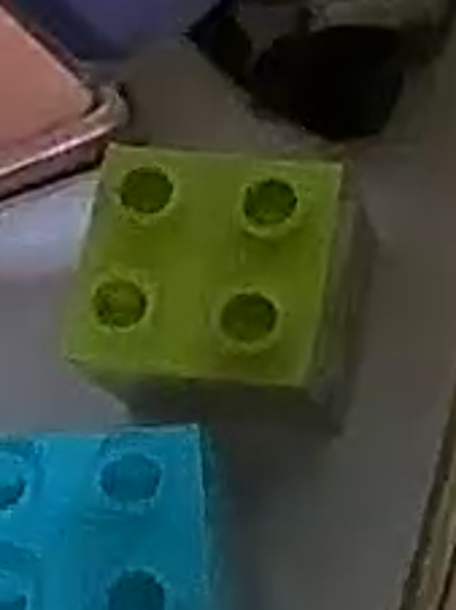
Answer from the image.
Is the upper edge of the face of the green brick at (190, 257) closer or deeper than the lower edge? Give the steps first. Normal (right, down, forward): x=-0.18, y=-0.18, z=-0.97
Result: Deeper
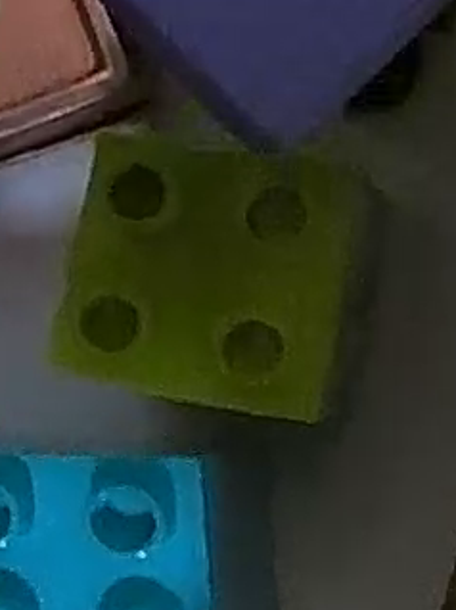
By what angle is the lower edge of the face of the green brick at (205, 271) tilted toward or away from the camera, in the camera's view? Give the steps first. Normal (right, down, forward): x=-0.19, y=0.06, z=-0.98
Result: 2 degrees away from the camera
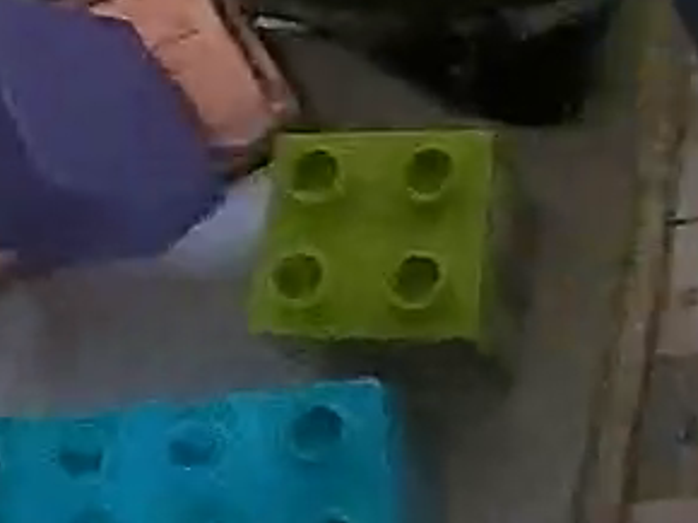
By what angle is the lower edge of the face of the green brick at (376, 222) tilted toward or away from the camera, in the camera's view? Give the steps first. Normal (right, down, forward): x=-0.27, y=-0.18, z=-0.95
Result: 12 degrees toward the camera
